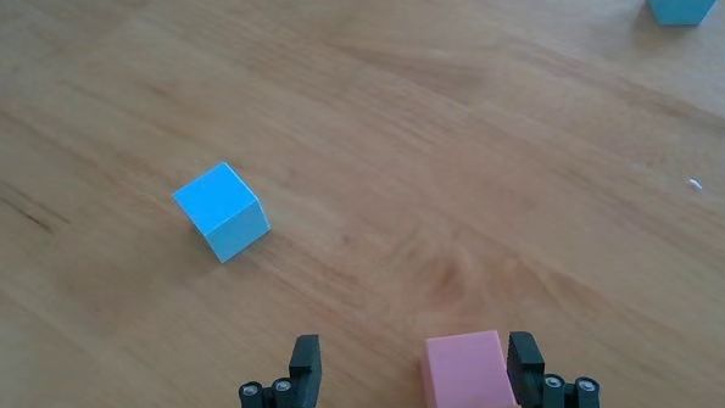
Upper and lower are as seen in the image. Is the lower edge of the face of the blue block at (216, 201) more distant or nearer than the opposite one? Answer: Nearer.
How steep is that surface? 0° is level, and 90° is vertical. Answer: 1°.
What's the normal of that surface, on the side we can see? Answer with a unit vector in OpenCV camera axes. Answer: x=-0.02, y=-0.50, z=-0.86
